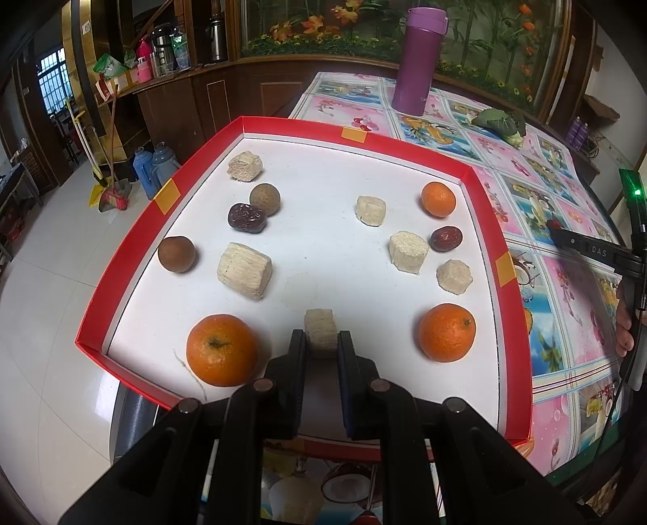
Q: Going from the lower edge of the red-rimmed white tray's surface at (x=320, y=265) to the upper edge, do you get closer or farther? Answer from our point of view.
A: farther
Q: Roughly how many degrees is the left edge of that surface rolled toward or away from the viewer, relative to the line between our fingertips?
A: toward the viewer by 4 degrees
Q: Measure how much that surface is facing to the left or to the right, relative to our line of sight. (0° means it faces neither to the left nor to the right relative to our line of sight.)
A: to the right by 6 degrees
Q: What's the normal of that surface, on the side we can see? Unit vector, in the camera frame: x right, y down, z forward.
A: [0.10, -0.57, -0.82]
